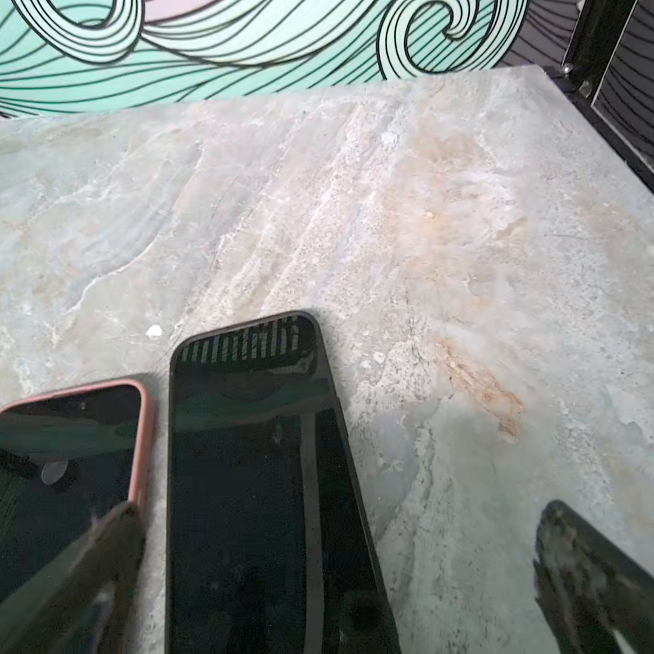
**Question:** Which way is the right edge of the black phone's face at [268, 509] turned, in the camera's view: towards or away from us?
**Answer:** Towards

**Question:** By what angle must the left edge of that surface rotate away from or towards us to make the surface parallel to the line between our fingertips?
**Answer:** Turn it towards us by 4 degrees

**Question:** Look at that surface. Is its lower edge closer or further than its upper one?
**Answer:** Closer

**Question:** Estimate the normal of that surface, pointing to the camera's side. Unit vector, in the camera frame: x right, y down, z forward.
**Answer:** (-0.09, -0.57, -0.82)

